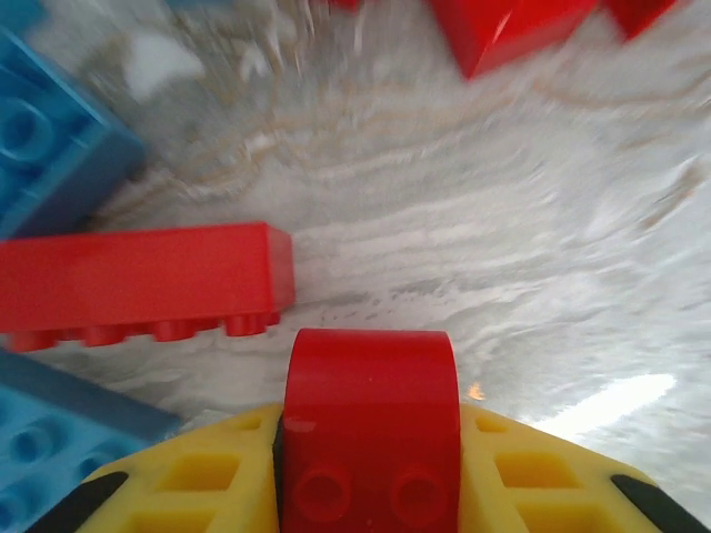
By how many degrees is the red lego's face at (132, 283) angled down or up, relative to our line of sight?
down by 5 degrees
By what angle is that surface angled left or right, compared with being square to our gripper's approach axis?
right by 1 degree
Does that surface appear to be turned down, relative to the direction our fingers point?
no
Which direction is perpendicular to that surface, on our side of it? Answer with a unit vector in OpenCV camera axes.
(-0.01, 0.04, -1.00)
